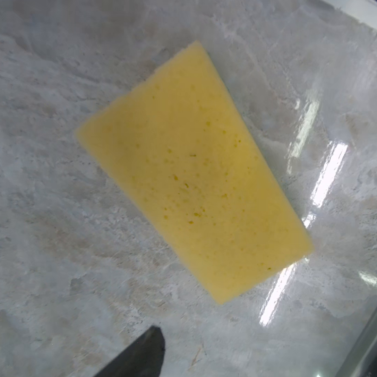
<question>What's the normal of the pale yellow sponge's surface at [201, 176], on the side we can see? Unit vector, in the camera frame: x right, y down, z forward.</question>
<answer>(-0.25, 0.32, -0.91)</answer>
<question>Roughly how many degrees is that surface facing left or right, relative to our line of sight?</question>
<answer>12° left.</answer>
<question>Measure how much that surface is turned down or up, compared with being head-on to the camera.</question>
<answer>16° down.</answer>
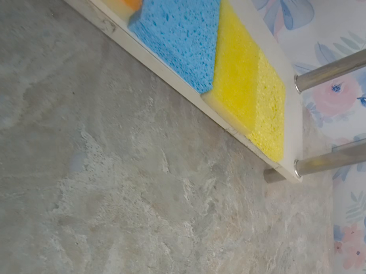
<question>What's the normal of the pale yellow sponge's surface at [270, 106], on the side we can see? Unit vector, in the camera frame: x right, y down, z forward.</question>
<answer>(0.68, -0.26, -0.68)</answer>
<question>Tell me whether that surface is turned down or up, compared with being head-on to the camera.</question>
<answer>Up.</answer>
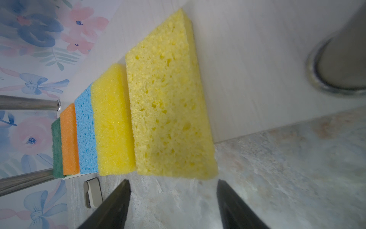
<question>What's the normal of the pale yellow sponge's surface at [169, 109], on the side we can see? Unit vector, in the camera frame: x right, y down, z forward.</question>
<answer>(-0.50, -0.02, -0.87)</answer>
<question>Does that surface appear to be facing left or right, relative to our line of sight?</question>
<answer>Left.</answer>
